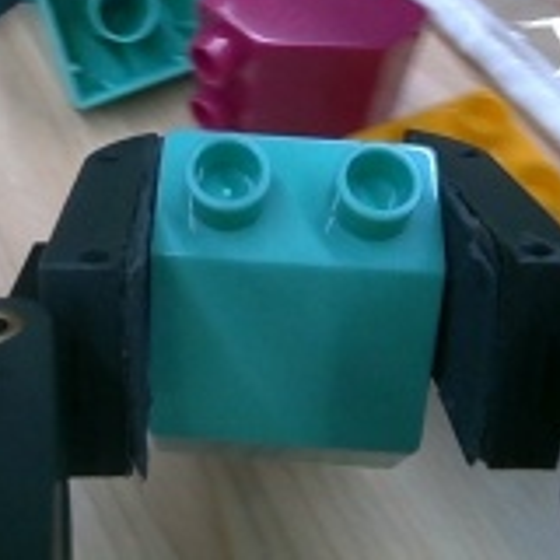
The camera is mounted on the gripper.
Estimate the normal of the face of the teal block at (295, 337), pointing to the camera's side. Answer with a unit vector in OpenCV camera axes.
[0.01, 0.32, -0.95]

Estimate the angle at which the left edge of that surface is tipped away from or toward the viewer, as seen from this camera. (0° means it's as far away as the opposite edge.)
2 degrees toward the viewer.

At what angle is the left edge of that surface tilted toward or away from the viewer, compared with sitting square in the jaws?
4 degrees away from the viewer.

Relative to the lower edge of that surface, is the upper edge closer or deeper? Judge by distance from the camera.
Closer.

